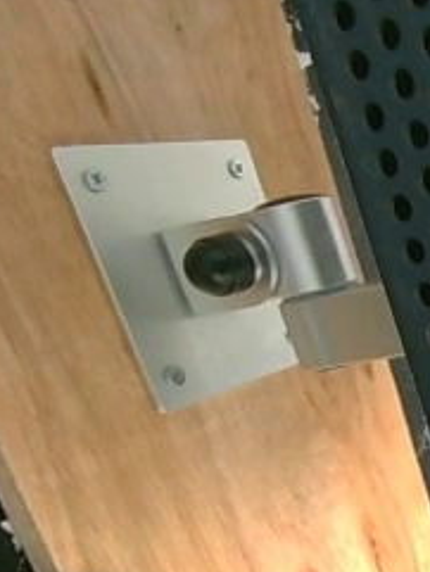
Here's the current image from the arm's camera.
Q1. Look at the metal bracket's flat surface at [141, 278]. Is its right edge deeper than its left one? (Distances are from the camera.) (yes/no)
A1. yes

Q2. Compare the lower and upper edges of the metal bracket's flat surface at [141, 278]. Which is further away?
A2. the upper edge

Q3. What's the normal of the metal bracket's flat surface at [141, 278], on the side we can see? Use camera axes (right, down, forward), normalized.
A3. [0.70, -0.20, -0.69]

